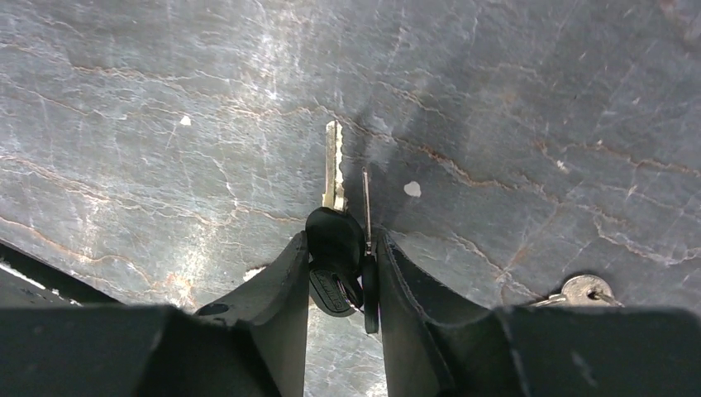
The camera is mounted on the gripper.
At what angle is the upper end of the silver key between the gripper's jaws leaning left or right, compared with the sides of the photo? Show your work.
Ends: upper (333,120); lower (334,211)
Result: 1° left

